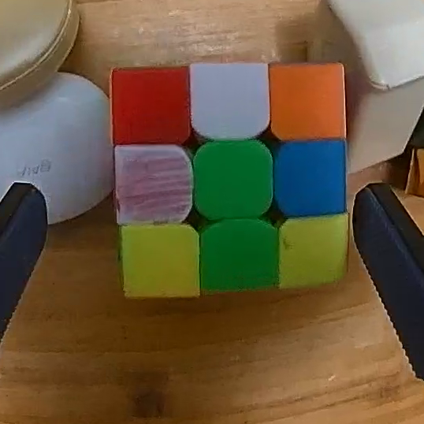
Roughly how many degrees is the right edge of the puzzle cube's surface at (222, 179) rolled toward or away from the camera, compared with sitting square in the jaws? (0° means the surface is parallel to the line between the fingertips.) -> away from the camera by 2°
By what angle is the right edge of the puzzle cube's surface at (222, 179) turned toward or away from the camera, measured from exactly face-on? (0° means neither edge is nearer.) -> away from the camera by 6°
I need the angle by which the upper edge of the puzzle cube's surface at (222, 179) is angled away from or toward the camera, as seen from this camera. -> toward the camera by 7°
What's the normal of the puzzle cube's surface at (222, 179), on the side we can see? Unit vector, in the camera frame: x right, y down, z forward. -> (0.07, 0.19, -0.98)
